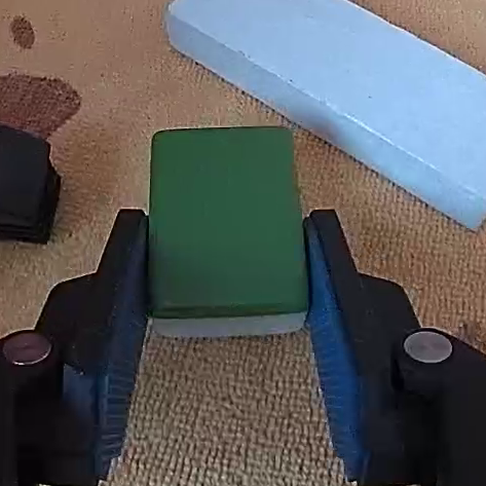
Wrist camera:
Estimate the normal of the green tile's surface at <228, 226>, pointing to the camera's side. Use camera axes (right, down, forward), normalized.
[-0.03, -0.42, -0.91]

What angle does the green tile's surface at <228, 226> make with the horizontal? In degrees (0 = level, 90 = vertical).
1 degree

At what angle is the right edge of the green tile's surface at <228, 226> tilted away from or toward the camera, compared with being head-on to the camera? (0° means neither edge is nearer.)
3 degrees toward the camera

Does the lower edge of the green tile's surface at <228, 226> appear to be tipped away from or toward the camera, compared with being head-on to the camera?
Toward the camera

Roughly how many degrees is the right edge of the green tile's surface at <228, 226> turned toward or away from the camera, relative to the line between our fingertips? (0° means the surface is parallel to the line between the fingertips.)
3 degrees toward the camera

